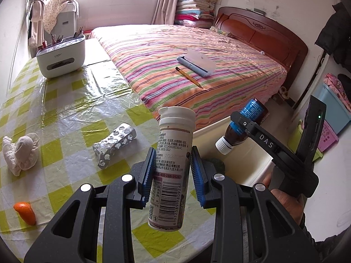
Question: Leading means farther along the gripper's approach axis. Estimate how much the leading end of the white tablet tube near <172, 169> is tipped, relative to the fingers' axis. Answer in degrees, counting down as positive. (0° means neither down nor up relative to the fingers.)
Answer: -54

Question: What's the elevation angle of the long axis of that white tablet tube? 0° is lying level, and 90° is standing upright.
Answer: 25 deg.

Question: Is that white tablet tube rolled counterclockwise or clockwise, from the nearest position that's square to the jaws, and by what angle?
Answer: Clockwise by 9 deg.

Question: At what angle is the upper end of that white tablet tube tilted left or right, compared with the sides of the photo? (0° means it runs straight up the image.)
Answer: Right by 7 deg.

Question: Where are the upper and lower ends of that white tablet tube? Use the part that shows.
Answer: <179, 106> and <163, 231>

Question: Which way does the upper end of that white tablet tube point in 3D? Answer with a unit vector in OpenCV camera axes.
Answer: [0.12, -0.96, 0.26]

